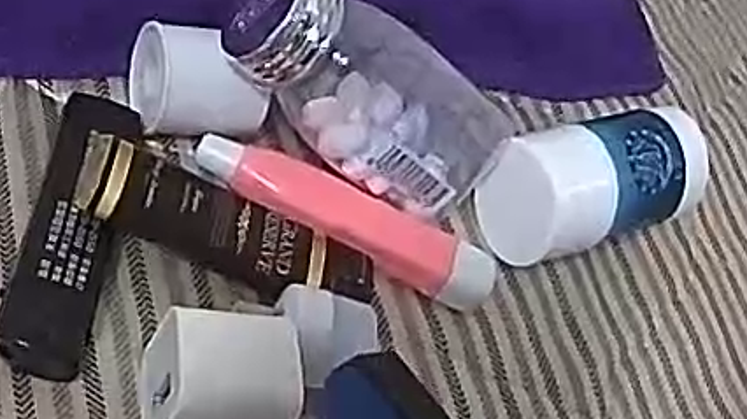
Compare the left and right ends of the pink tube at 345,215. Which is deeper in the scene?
the right end
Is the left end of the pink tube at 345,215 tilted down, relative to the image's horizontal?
no
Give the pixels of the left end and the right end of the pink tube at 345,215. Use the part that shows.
196,141 and 492,289
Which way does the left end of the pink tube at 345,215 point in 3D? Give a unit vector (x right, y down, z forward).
[-0.88, -0.44, -0.17]
